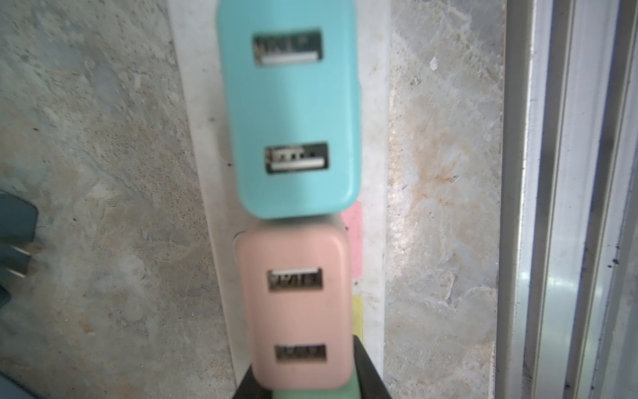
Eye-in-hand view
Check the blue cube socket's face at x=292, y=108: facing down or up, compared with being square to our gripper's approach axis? Up.
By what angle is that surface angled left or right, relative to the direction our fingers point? 1 degree right.
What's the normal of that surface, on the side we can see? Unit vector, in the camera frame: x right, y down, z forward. (0.08, 0.16, -0.98)
